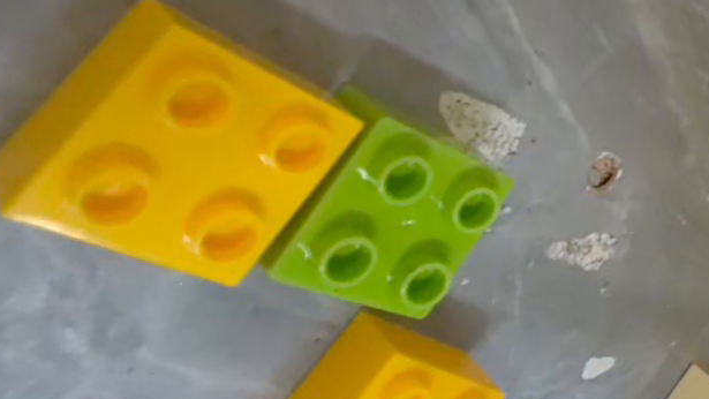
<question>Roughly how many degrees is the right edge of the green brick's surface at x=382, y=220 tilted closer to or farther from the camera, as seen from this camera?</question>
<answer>23 degrees farther from the camera.</answer>
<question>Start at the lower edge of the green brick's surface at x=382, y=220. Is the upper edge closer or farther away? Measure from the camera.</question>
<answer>Closer.</answer>
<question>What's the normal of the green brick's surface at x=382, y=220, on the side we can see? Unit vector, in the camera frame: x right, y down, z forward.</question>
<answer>[0.33, 0.37, -0.87]</answer>
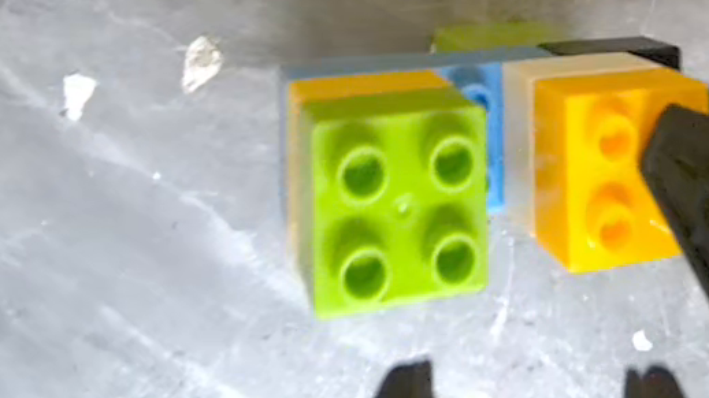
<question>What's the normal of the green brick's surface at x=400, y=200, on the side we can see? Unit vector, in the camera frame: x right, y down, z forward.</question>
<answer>[0.30, 0.19, -0.93]</answer>
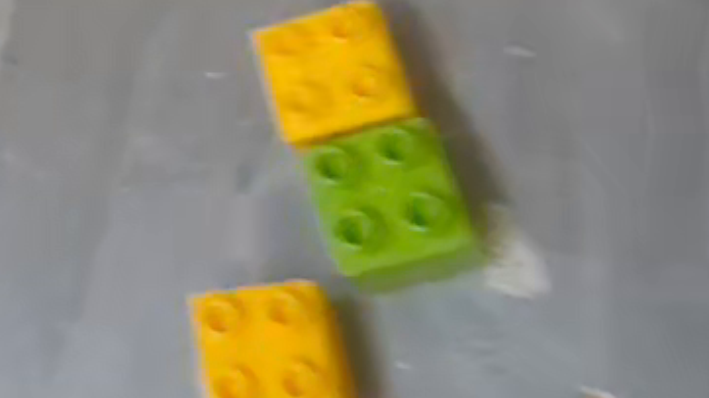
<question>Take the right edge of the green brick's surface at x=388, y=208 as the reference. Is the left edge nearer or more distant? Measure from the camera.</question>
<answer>More distant.</answer>
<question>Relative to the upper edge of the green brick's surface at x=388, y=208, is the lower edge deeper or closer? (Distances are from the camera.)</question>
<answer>Closer.</answer>
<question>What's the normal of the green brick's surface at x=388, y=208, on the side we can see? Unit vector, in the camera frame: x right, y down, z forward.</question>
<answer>[-0.34, -0.30, -0.89]</answer>
